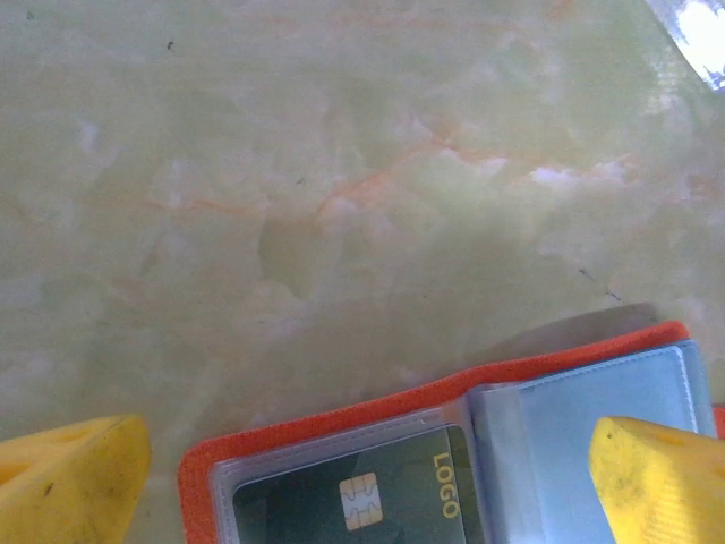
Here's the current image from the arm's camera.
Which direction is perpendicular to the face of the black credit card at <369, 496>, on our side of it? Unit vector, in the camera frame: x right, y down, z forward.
x=0.26, y=-0.09, z=-0.96
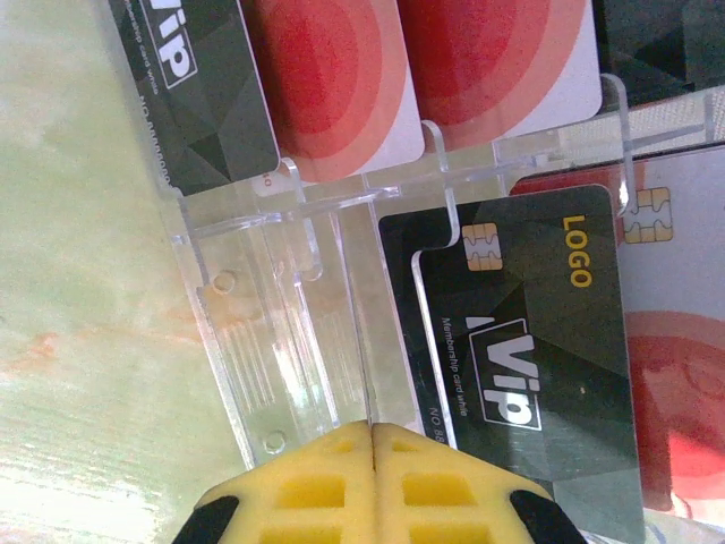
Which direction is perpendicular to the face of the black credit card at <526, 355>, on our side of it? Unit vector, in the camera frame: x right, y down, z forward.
x=-0.53, y=0.29, z=-0.79
